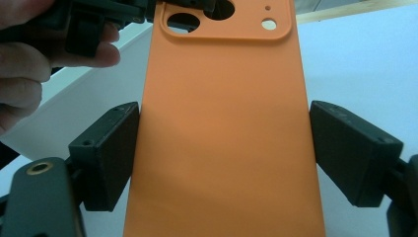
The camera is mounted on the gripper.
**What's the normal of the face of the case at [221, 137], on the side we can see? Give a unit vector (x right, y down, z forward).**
[-0.01, -0.39, -0.92]

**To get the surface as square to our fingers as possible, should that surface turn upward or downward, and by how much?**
turn it down by 41 deg

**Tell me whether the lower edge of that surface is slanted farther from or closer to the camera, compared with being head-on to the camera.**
closer

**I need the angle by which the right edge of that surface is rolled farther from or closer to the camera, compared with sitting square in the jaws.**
closer by 1 deg

